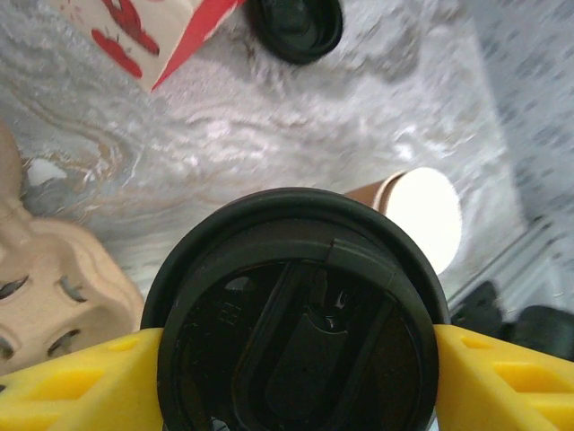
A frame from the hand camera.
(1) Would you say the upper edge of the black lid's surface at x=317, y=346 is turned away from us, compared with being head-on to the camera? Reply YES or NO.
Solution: NO
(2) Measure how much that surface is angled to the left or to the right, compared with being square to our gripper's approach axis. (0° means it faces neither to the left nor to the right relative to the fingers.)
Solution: Right by 3 degrees.
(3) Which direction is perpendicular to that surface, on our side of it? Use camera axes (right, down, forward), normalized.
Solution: x=0.02, y=0.10, z=-0.99
